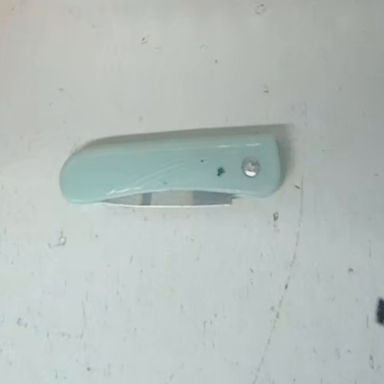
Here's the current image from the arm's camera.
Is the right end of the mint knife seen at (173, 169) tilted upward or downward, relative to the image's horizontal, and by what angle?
Up by 4°.

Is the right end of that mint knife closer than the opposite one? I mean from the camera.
Yes.

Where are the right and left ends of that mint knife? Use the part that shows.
(296, 161) and (58, 177)

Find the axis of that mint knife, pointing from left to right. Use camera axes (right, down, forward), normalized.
[0.95, -0.08, -0.31]

